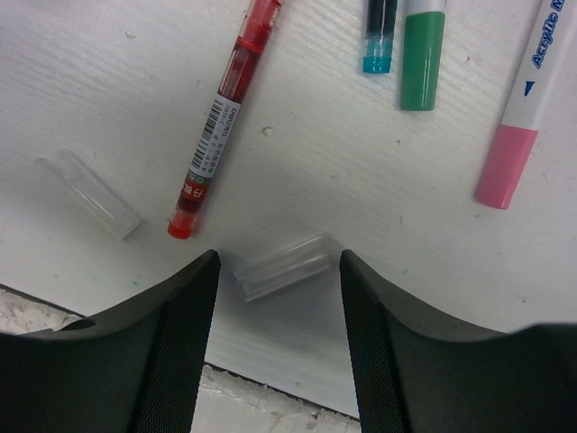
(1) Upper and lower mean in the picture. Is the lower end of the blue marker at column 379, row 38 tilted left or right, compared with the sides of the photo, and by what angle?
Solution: Left by 5°
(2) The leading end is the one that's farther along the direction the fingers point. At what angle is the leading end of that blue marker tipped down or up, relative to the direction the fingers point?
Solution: Up by 63°
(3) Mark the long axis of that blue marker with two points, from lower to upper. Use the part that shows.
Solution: column 376, row 73 and column 382, row 0
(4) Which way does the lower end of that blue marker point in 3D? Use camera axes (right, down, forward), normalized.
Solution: [-0.01, 0.93, 0.36]
